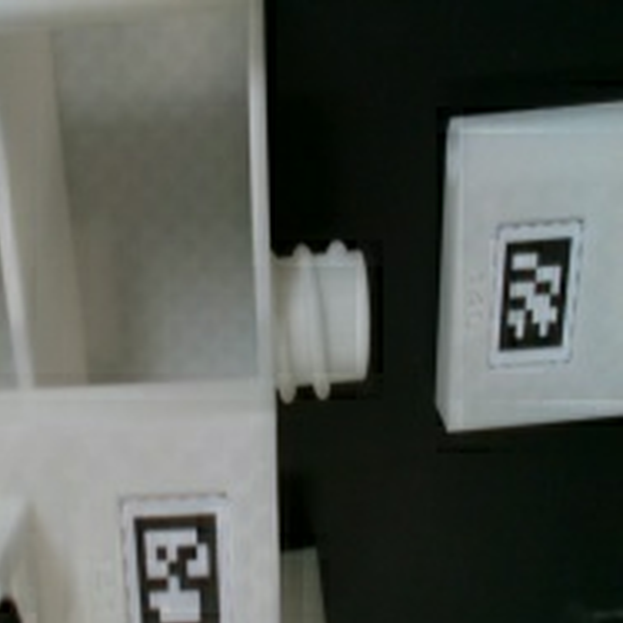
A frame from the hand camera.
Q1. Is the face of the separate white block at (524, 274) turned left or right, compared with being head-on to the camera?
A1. Right.

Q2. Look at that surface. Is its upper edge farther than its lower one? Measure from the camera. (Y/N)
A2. N

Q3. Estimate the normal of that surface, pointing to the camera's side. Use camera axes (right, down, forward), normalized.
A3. x=0.10, y=0.29, z=-0.95

